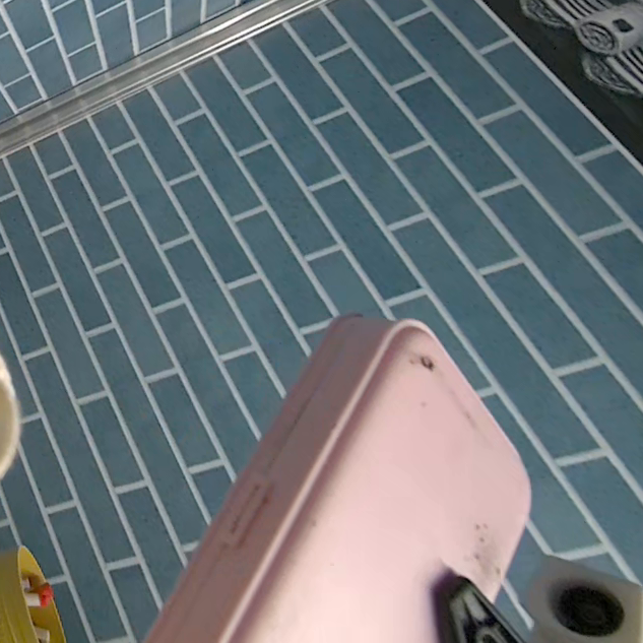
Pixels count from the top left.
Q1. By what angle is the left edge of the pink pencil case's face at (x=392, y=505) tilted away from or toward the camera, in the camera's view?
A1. Toward by 58 degrees

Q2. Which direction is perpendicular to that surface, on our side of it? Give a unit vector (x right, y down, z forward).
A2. [0.82, 0.06, -0.57]

